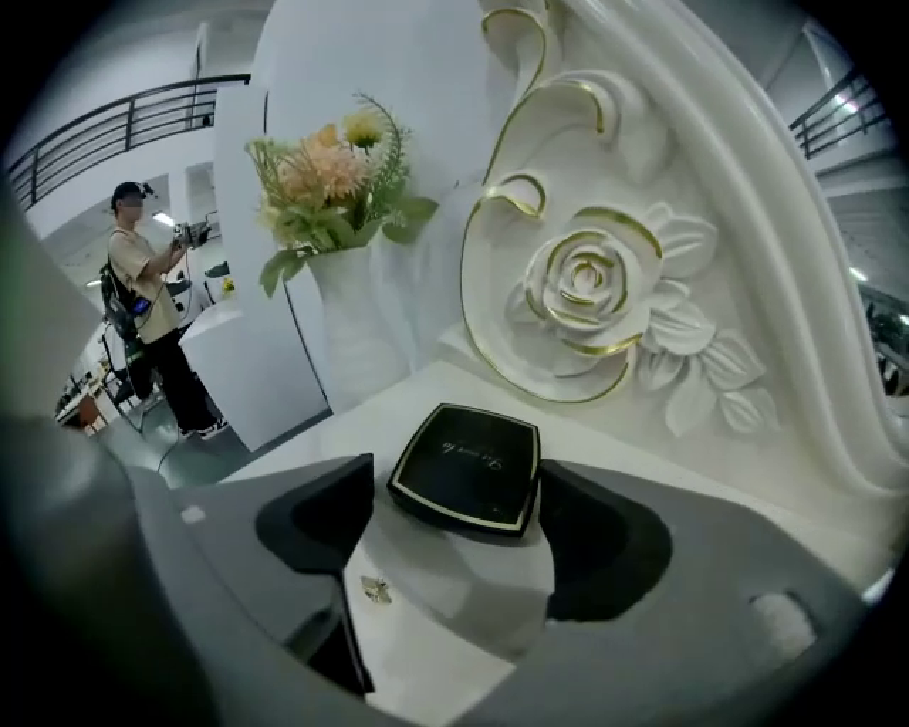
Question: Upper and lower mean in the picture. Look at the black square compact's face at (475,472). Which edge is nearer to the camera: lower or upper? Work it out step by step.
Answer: Normal (right, down, forward): (-0.04, -0.84, -0.55)
Result: lower

